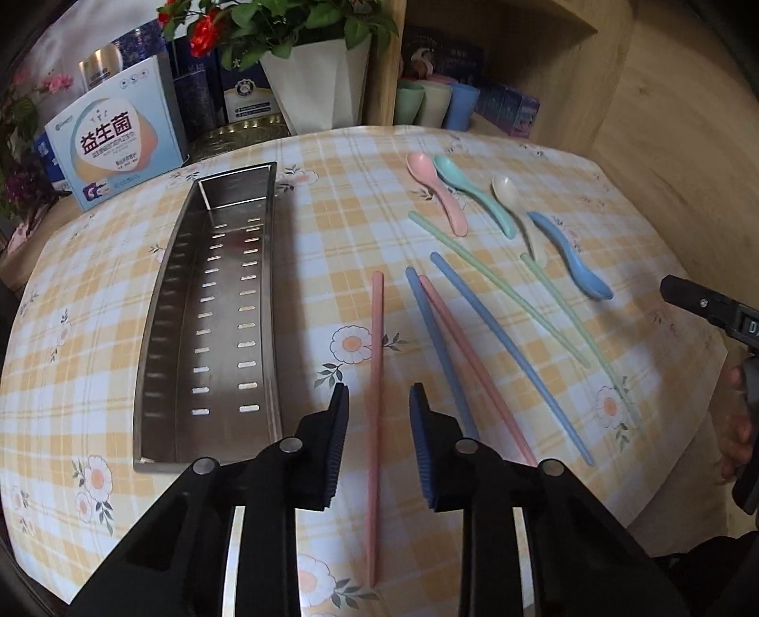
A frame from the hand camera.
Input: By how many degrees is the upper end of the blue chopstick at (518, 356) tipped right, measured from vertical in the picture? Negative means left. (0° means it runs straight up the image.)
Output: -37
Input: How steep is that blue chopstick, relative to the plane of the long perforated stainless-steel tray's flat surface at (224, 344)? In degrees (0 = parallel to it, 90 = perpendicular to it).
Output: 1°
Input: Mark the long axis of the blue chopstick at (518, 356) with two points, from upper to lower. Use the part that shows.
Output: (431, 253) and (593, 466)
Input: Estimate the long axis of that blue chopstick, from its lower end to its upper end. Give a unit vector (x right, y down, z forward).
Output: x=-0.52, y=-0.74, z=0.43
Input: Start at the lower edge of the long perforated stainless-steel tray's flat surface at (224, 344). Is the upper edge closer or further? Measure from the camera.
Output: further
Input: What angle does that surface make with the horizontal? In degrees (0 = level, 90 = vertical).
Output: 0°
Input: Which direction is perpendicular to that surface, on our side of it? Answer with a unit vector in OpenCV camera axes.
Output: x=0.08, y=-0.56, z=-0.82
